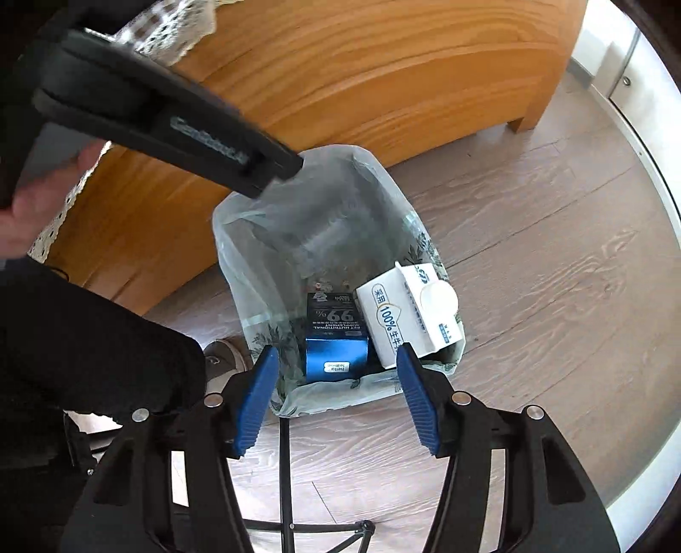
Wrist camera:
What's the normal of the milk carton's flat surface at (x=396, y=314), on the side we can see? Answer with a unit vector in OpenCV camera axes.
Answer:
x=-0.58, y=-0.07, z=-0.81
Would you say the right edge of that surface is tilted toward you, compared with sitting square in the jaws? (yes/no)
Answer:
yes
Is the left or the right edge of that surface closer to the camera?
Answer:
the right edge
